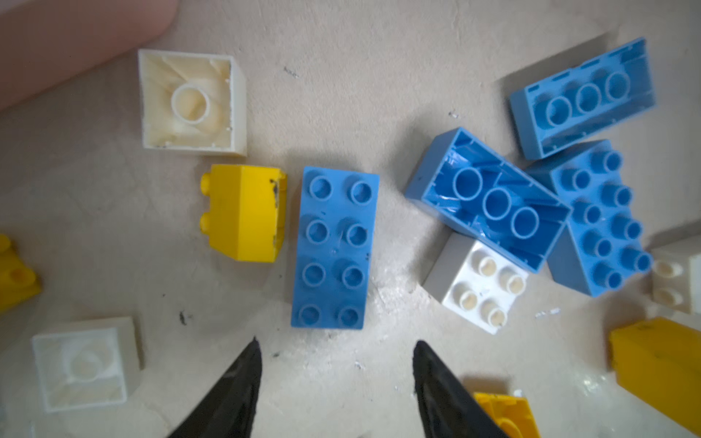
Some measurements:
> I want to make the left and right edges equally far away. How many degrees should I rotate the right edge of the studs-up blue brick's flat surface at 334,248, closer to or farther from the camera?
turn it closer to the camera by 5°
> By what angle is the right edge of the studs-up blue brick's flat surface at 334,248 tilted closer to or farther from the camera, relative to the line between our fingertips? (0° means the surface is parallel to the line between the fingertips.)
farther from the camera by 5°
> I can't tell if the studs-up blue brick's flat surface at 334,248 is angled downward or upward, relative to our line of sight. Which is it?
downward
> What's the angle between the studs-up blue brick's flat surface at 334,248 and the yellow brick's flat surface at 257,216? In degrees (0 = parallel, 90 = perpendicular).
4°
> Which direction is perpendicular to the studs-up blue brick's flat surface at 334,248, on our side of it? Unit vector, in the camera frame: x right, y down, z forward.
(0.15, 0.12, -0.98)
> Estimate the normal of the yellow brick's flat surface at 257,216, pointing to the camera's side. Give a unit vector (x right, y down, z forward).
(0.19, 0.17, -0.97)
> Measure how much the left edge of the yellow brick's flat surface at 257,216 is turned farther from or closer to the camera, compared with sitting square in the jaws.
closer to the camera by 7°
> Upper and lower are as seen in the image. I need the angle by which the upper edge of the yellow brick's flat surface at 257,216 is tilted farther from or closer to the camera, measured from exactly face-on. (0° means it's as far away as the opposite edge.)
closer to the camera by 9°
